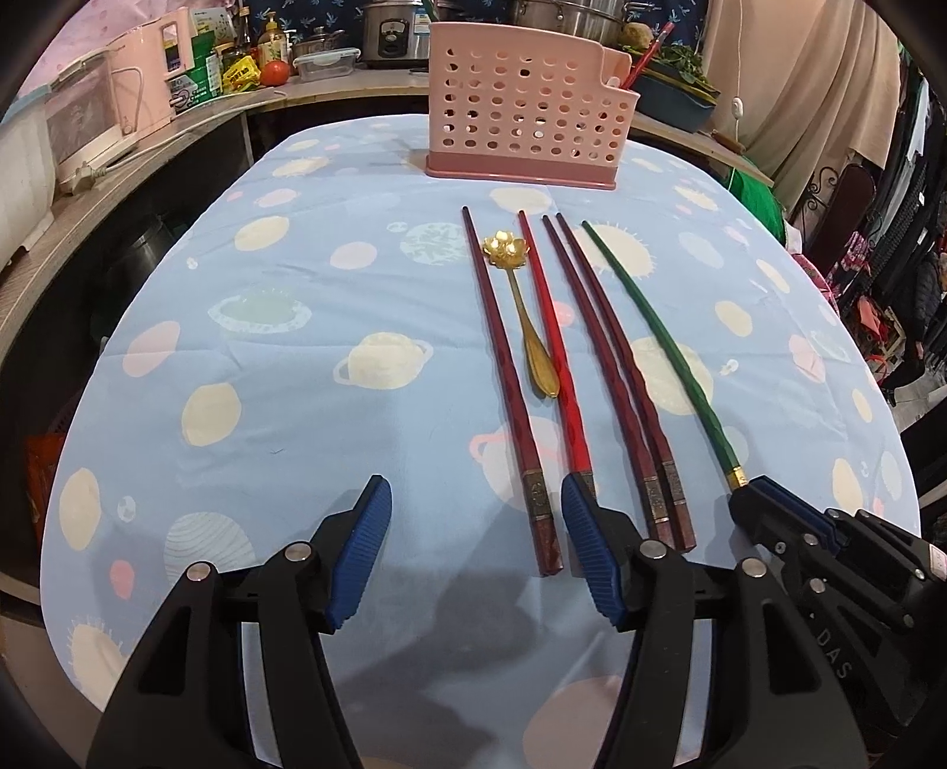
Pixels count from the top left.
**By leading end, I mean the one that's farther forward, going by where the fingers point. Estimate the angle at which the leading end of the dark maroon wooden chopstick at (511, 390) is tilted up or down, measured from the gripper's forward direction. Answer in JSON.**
{"direction": "up", "degrees": 40}

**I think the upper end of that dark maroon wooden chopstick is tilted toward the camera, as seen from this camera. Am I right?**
no

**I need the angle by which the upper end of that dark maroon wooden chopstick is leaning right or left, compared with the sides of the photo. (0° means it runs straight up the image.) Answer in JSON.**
{"direction": "left", "degrees": 14}

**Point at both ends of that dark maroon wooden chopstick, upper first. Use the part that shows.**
(463, 206) and (553, 574)

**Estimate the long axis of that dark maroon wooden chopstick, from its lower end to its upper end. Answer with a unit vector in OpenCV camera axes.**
[-0.15, -0.82, 0.55]

